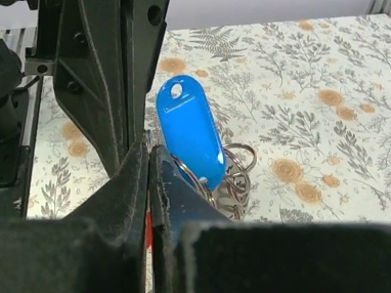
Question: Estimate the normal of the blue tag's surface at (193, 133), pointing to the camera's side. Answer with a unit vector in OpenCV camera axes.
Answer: x=-0.22, y=-0.08, z=-0.97

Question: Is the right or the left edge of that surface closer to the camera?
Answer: right

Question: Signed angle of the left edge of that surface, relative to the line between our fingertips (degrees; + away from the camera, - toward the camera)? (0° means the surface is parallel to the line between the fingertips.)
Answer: 18

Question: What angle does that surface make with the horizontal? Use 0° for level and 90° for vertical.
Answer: 41 deg

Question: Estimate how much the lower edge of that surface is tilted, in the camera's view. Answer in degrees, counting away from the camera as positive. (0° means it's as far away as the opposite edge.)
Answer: -7

